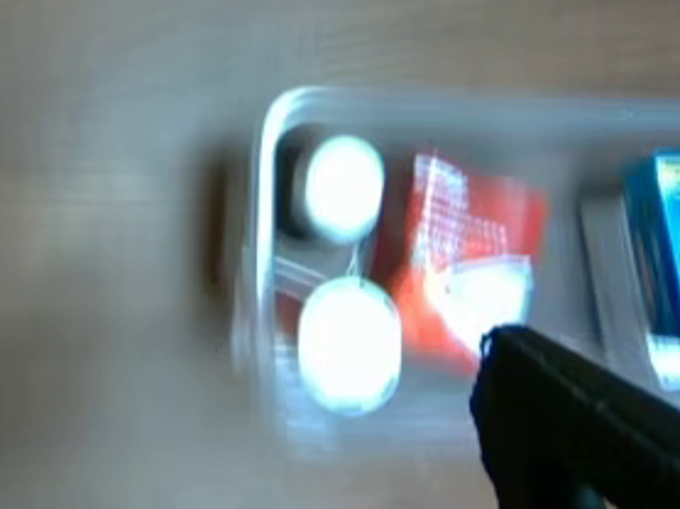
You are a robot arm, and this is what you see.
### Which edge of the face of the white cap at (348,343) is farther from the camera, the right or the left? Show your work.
Normal (right, down, forward): x=0.30, y=0.06, z=-0.95
Result: the right edge

